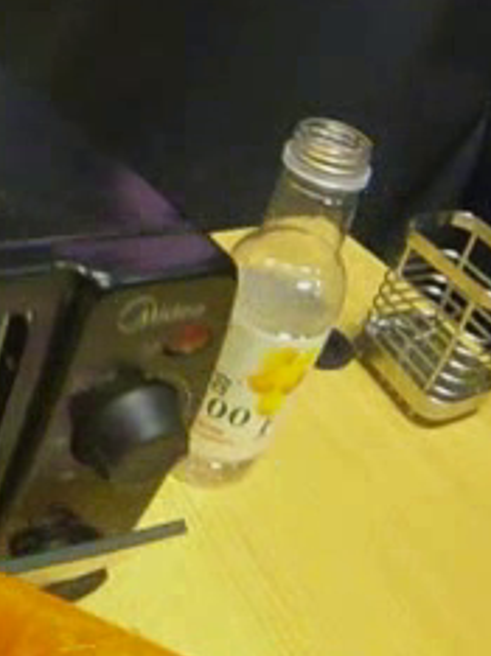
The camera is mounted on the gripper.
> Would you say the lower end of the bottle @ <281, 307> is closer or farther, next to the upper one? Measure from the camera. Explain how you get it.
Ends: lower <205, 487>; upper <332, 120>
Axis, upper to lower (right, down, forward): [-0.28, 0.88, 0.39]
Result: farther
